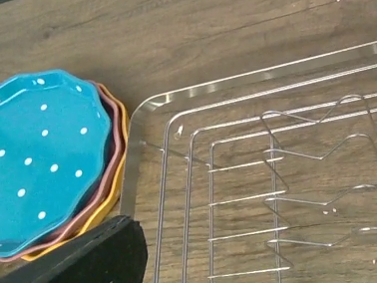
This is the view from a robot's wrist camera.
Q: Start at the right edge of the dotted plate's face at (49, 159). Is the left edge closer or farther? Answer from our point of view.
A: farther
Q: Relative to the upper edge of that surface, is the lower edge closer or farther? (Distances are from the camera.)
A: closer
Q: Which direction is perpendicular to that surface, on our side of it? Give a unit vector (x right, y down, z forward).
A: x=-0.41, y=-0.32, z=-0.85
